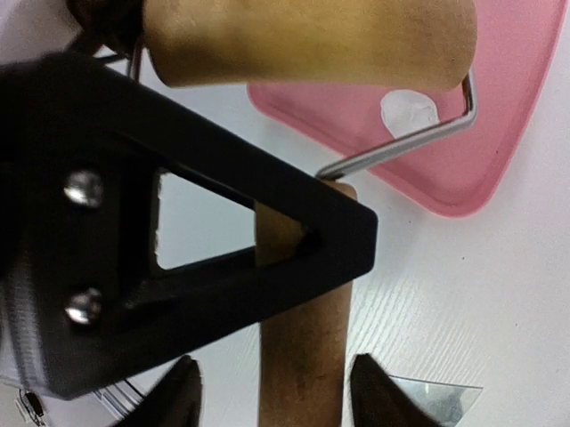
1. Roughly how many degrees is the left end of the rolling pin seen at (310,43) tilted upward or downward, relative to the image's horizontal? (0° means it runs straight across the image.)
1° upward.
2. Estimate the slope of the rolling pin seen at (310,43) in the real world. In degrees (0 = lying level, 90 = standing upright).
21°.
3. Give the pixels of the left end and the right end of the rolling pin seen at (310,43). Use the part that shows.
(146,56) and (474,61)
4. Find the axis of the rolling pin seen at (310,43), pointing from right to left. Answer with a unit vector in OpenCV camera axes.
[-1.00, 0.00, 0.02]
